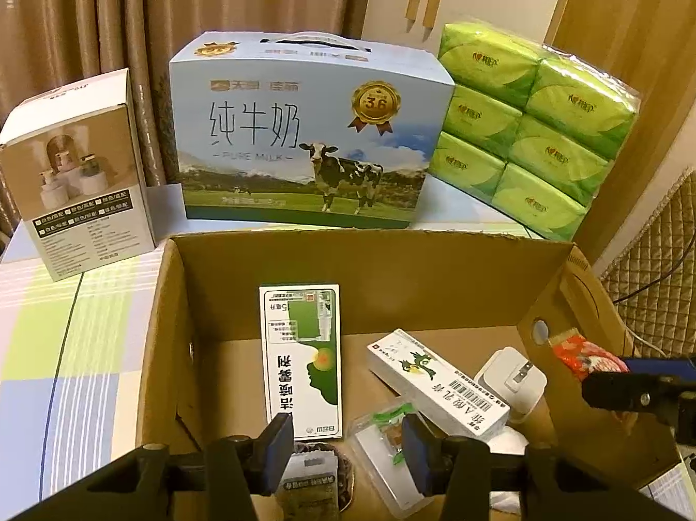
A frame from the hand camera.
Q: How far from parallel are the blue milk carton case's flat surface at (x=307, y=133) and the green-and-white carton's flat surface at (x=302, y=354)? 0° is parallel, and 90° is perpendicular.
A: 45°.
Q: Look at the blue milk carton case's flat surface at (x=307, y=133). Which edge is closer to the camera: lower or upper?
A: Upper.
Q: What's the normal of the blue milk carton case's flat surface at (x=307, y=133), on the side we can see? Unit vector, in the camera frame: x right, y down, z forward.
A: [0.04, 0.69, -0.72]
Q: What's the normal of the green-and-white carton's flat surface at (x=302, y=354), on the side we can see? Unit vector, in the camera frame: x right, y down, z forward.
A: [0.22, 0.00, -0.97]
